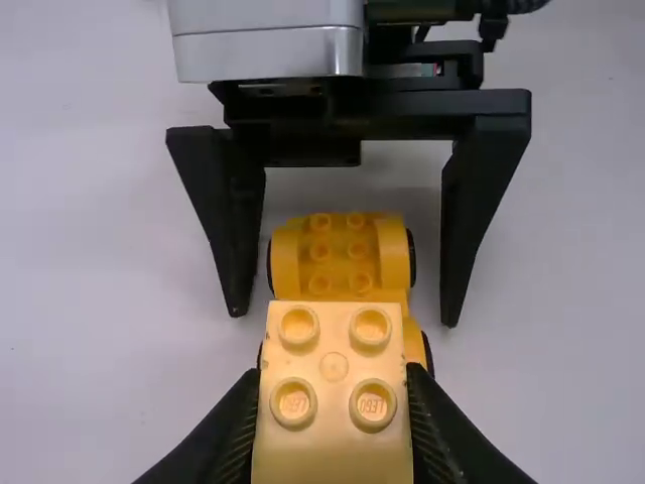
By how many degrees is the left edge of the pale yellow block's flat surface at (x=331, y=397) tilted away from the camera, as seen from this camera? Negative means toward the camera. 1
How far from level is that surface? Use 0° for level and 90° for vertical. 5 deg
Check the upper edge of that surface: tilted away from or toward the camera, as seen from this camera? Away
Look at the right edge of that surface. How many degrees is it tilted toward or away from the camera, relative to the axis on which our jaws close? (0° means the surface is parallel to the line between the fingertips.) 1 deg toward
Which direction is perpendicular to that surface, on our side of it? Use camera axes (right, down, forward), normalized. (-0.04, -0.54, -0.84)
